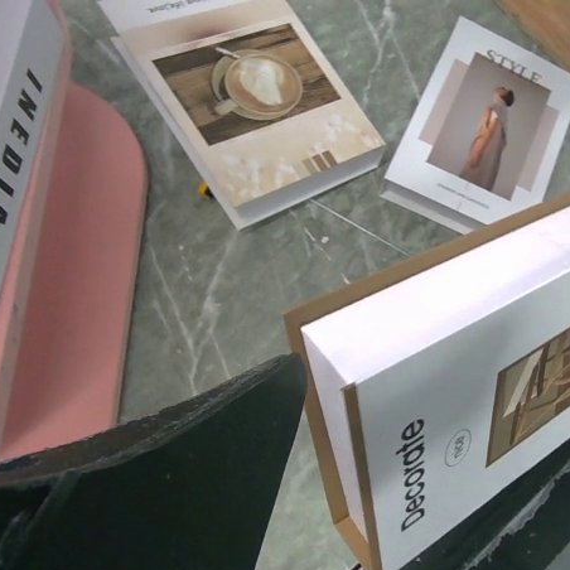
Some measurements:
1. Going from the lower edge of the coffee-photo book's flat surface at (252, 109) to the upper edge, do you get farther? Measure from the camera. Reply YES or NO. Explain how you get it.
Normal (right, down, forward): [0.06, -0.34, -0.94]
Result: YES
